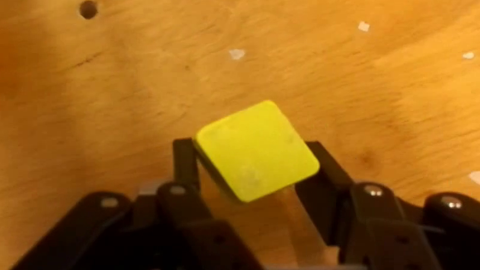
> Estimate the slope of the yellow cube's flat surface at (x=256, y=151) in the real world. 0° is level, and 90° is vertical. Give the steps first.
Normal (right, down, forward): (0.06, -0.41, -0.91)
Up: (0.11, -0.17, -0.98)
Result: 14°.
